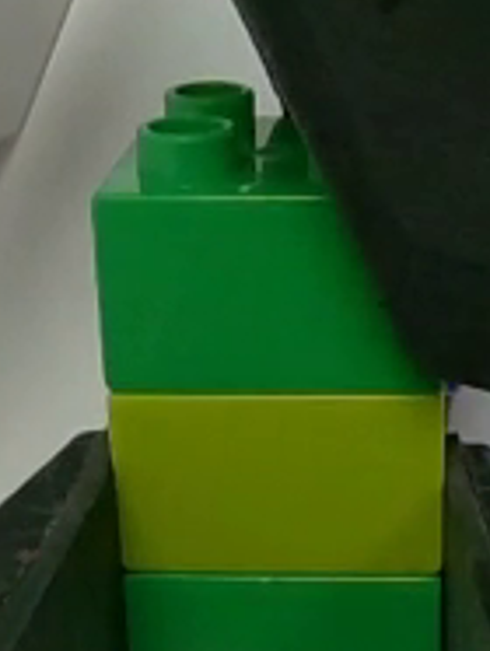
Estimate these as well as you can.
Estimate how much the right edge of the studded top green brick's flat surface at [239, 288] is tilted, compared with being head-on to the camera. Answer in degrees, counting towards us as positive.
7
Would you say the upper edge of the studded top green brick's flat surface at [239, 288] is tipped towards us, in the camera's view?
yes
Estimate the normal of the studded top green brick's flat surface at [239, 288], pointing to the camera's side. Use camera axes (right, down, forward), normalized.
x=-0.10, y=0.36, z=-0.93
